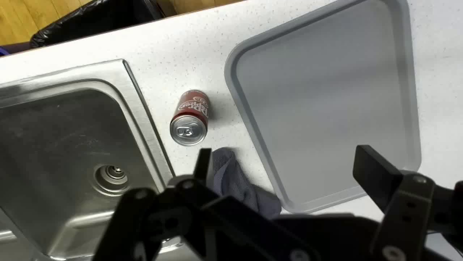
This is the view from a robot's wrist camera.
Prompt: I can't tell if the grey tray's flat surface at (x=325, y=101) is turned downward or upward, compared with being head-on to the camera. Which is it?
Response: downward

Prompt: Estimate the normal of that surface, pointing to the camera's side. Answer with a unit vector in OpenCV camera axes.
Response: (0.02, 0.47, -0.88)

